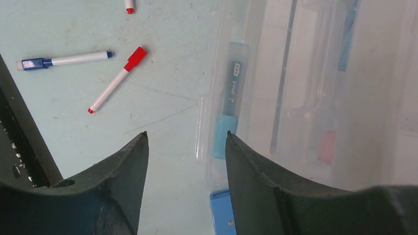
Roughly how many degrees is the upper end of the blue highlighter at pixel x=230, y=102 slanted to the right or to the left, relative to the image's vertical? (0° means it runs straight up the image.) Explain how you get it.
Ends: upper x=244, y=43; lower x=217, y=158
Result: 13 deg right.
